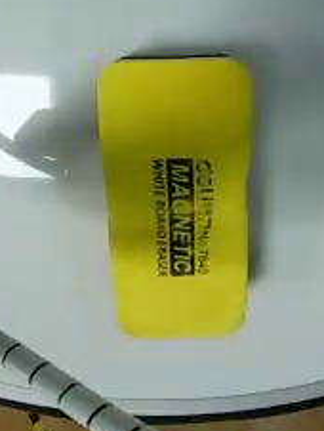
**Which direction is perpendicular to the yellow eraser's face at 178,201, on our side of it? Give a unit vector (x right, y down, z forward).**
(-0.01, 0.40, -0.92)

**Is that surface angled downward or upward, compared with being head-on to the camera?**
Downward.

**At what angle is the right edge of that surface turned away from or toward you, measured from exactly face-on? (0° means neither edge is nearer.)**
2° away from me.

